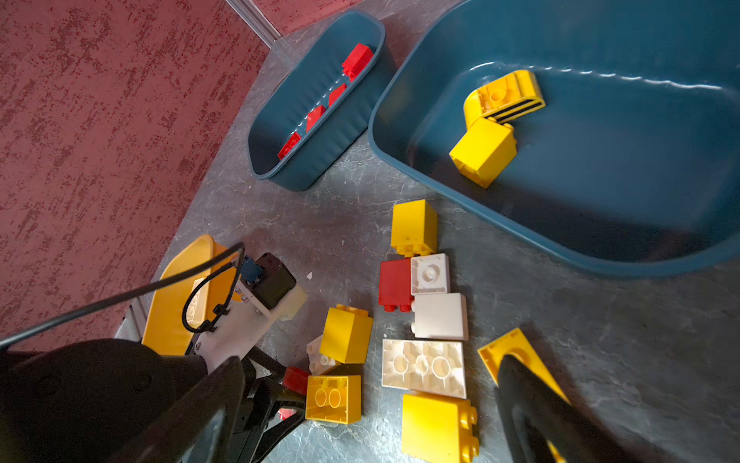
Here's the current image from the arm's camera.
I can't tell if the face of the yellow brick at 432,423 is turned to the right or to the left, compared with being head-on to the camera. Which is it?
To the left

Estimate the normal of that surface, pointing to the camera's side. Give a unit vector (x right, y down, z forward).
(-0.56, -0.35, -0.75)

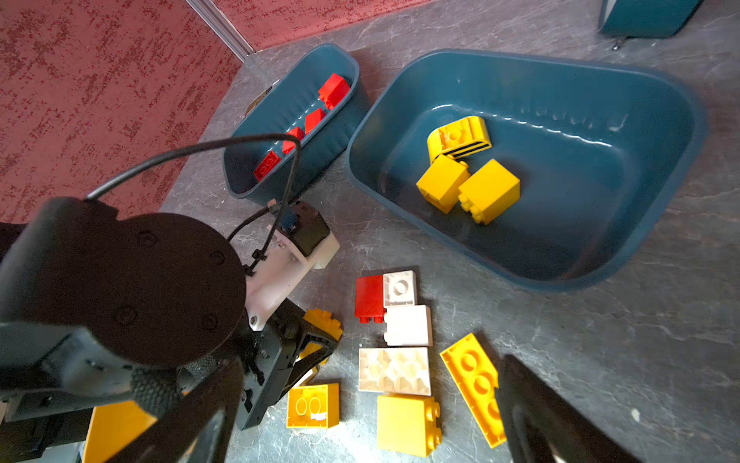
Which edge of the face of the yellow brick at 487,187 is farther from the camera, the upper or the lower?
The upper edge

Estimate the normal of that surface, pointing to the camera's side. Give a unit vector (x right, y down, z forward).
(-0.47, -0.35, -0.81)

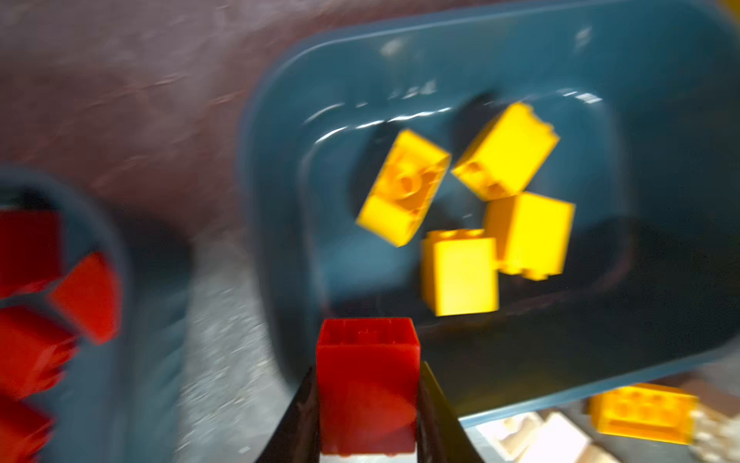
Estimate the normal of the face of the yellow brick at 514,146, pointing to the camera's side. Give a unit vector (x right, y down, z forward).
(0.08, 0.02, -1.00)

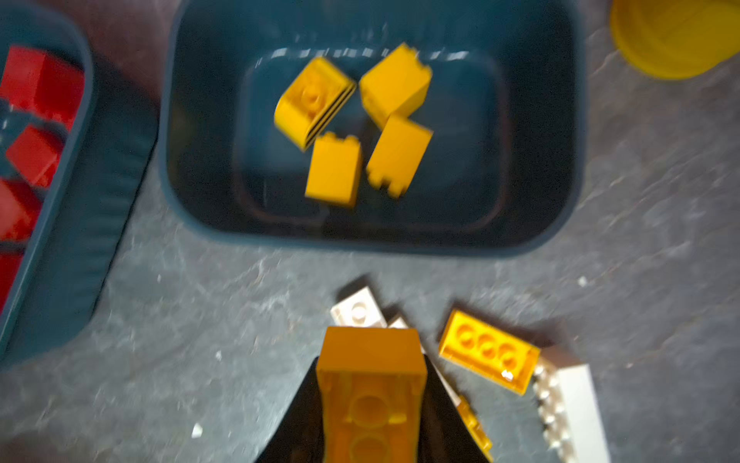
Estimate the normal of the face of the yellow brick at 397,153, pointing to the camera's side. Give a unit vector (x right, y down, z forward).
(-0.04, -0.01, -1.00)

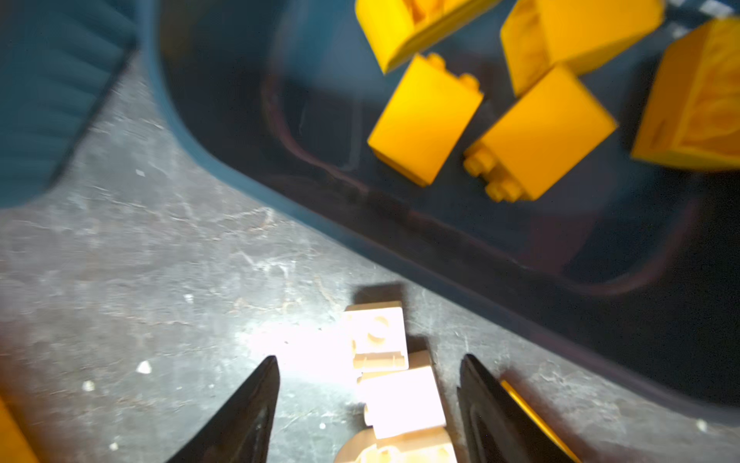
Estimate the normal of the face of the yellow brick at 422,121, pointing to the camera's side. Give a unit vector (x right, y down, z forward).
(-0.11, 0.12, -0.99)

